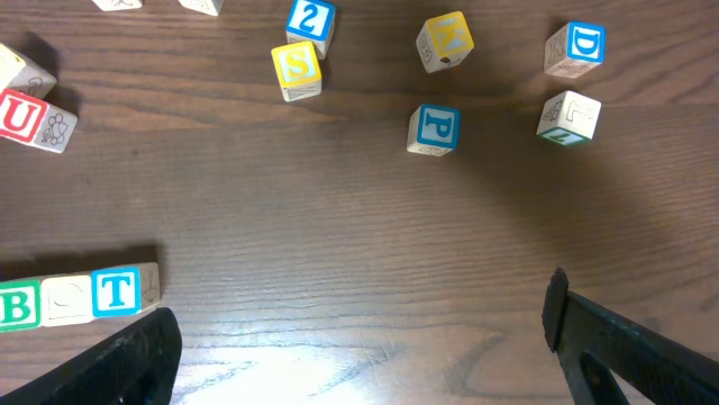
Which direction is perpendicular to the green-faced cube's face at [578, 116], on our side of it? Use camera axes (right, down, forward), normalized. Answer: [0.09, -0.05, -0.99]
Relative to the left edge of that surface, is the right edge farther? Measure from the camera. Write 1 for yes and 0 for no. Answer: 1
